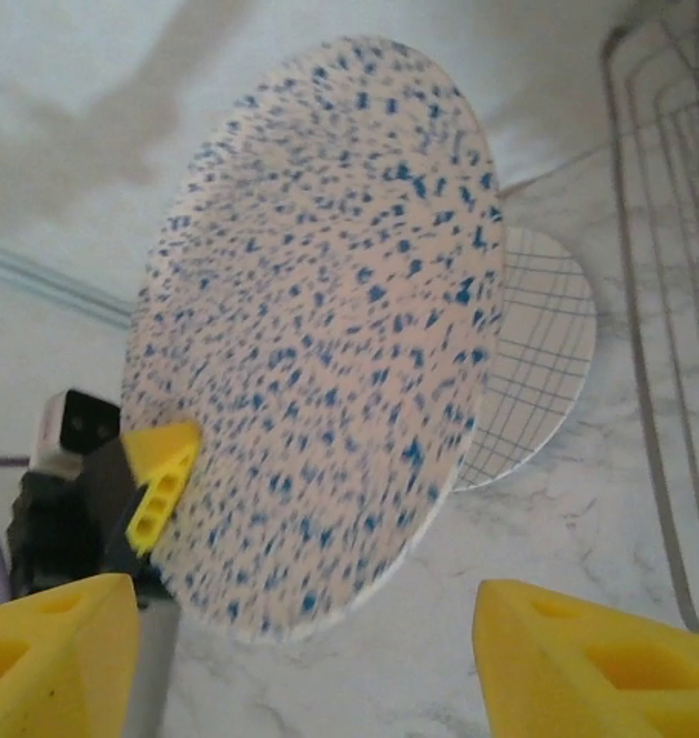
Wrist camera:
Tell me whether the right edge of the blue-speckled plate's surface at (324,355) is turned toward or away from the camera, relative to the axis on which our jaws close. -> Toward.
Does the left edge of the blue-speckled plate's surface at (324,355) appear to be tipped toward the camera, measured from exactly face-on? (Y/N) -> N
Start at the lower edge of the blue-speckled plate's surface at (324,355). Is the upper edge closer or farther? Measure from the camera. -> Farther.
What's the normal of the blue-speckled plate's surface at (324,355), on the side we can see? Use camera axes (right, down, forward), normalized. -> [-0.72, -0.18, -0.67]
